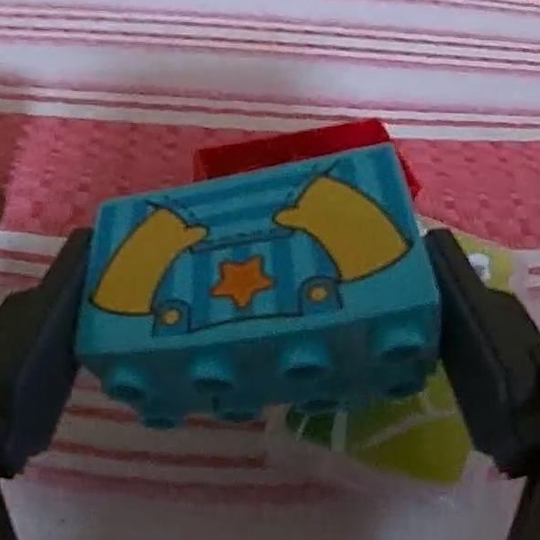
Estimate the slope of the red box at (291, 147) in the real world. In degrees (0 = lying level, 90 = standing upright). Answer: 2°.
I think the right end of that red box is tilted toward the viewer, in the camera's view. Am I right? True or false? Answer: False.
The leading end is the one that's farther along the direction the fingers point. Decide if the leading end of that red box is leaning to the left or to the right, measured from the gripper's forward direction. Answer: Right.
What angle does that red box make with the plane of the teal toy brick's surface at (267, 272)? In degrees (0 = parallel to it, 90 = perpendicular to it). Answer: 14°.
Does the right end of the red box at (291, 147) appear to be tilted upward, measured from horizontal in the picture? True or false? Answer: True.
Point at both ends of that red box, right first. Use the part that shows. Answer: (389, 127) and (193, 167)
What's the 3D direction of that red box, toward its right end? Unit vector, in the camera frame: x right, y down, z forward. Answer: x=0.95, y=-0.24, z=0.20
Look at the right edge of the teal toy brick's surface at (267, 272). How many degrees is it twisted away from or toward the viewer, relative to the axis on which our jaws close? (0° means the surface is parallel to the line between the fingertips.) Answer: Toward by 14°.
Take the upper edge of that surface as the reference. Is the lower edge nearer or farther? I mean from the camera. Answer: Nearer.
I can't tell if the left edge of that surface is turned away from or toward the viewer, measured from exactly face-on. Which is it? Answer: Away.
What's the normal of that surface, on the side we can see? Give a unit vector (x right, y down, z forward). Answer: x=-0.22, y=-0.56, z=-0.80
